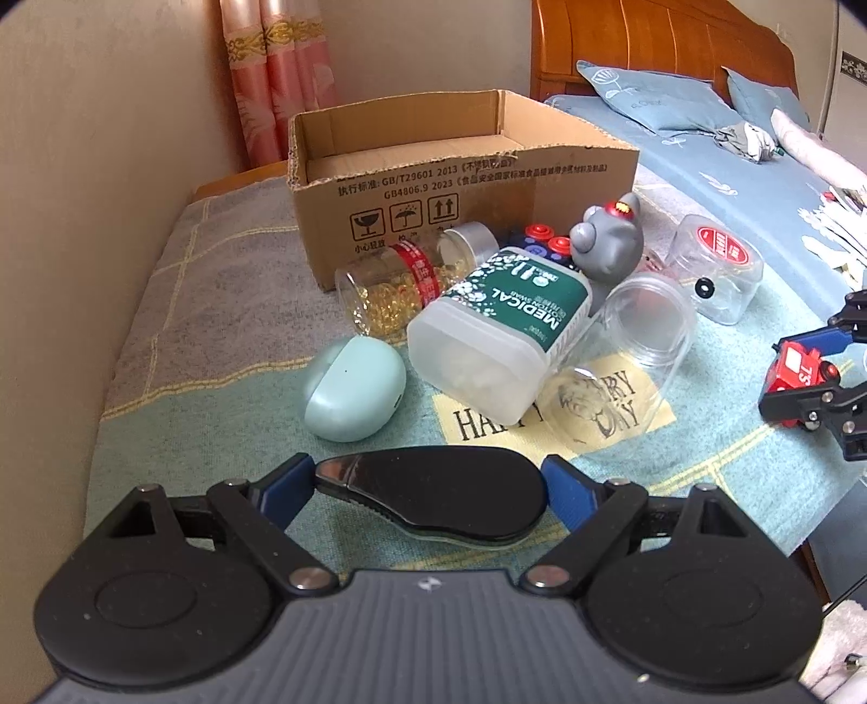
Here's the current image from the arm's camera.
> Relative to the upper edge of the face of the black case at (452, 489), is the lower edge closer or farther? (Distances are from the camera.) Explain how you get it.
Normal (right, down, forward): [0.02, -0.79, -0.62]
Result: closer
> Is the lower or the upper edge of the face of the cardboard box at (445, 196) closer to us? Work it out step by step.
Normal (right, down, forward): [0.33, 0.69, -0.64]
Result: the upper edge
